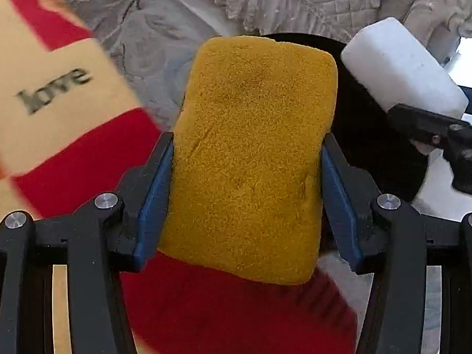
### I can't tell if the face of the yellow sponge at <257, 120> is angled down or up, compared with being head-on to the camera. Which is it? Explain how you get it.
Normal (right, down, forward): [0.00, -0.22, -0.97]
Result: up

